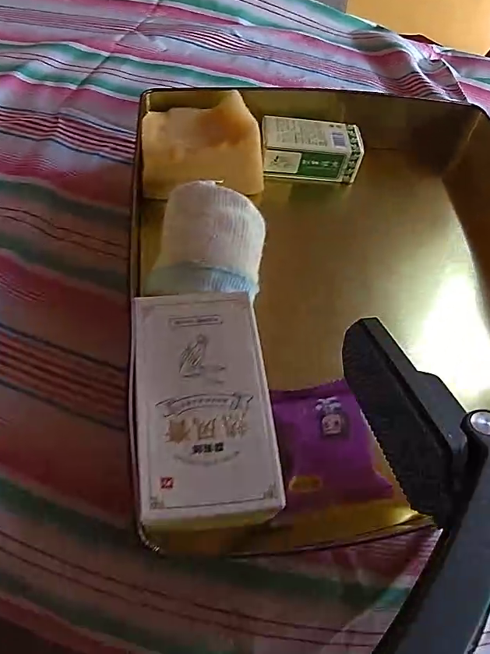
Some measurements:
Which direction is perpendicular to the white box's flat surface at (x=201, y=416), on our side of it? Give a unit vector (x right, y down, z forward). [0.11, -0.48, -0.87]
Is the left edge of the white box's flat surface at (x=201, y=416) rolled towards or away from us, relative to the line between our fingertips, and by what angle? Away by 2°.
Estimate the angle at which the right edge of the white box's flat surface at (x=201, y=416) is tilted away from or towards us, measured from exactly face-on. Away by 2°.
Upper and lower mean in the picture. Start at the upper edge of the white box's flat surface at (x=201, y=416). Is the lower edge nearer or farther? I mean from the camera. Nearer.
